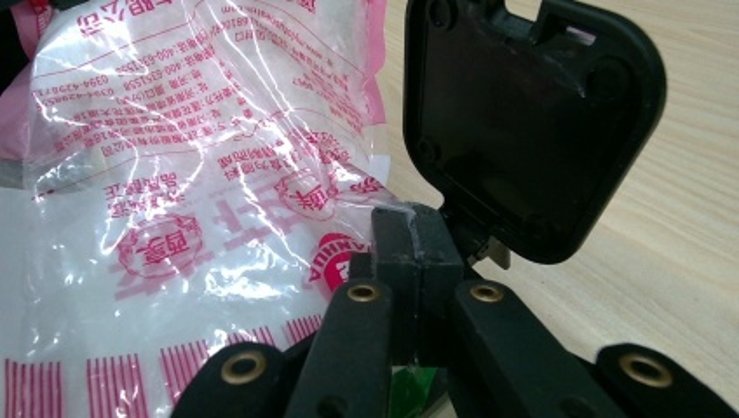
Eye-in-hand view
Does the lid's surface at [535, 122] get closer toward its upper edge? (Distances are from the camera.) yes
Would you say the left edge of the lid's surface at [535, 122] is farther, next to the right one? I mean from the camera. yes
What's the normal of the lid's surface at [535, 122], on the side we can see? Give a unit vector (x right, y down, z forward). x=-0.81, y=0.46, z=-0.36
